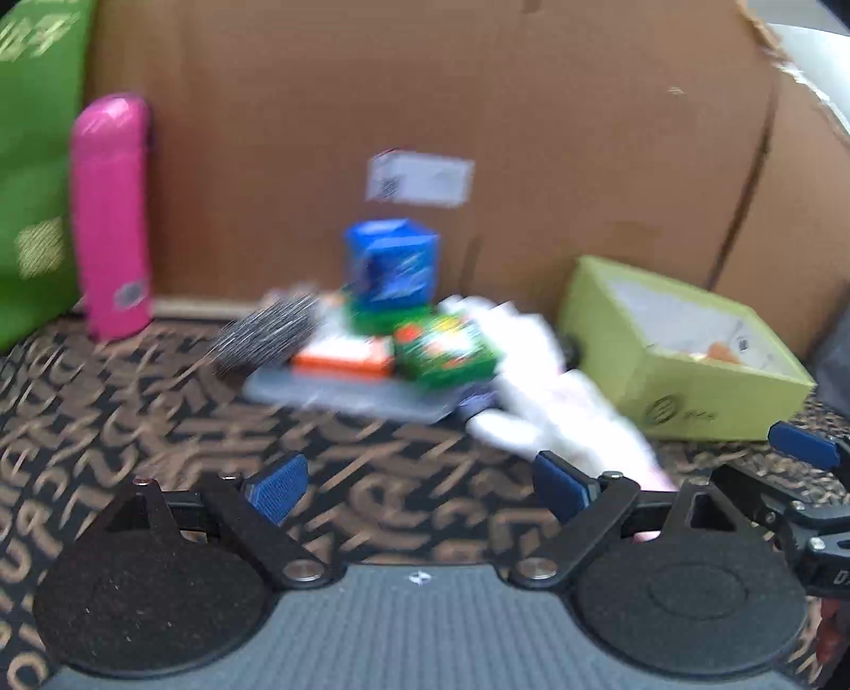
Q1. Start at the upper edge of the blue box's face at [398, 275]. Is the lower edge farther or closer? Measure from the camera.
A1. Farther.

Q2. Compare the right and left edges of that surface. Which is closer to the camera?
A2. Left.

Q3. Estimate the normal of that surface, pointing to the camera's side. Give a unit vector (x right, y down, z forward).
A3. (0.37, 0.51, -0.78)

